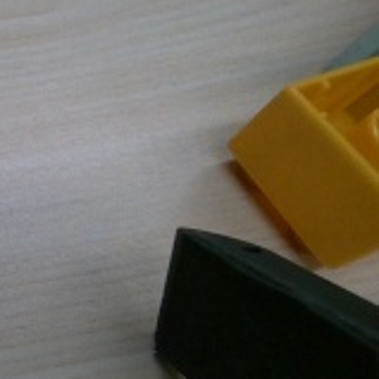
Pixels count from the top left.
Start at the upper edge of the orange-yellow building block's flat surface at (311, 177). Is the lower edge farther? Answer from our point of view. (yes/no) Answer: Yes.
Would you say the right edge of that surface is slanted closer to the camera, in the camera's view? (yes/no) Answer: Yes.
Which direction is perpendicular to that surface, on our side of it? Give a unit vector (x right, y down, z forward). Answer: (-0.69, 0.27, -0.67)
